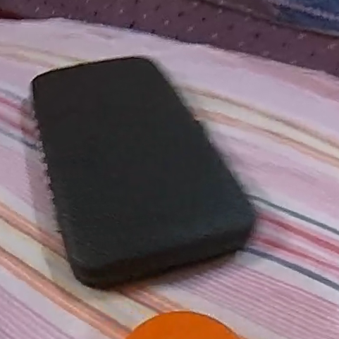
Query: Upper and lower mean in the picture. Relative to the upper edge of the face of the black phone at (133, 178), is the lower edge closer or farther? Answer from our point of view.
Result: Closer
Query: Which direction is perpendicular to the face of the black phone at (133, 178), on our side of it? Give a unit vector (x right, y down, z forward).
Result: x=0.00, y=-0.72, z=-0.69
